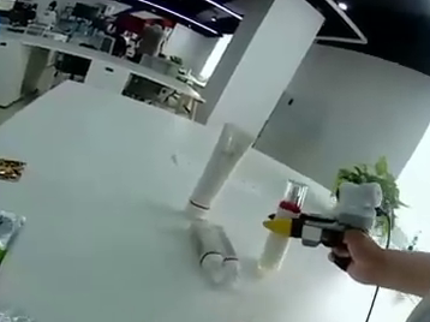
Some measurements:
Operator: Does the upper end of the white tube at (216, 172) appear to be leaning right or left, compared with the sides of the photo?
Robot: Right
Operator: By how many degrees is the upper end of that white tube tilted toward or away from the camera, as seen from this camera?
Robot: 18 deg toward
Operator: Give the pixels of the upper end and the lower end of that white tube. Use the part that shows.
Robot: (240, 129) and (191, 215)
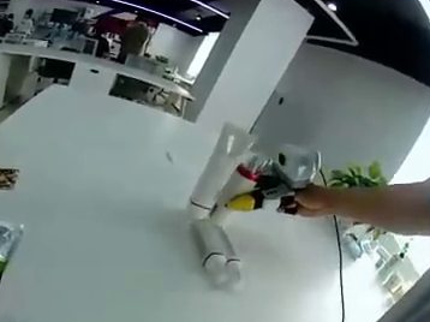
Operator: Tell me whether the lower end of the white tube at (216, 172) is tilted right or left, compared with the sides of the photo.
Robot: Left
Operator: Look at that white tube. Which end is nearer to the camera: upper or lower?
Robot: Upper
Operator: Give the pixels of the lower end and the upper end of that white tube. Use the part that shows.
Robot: (192, 217) and (241, 128)
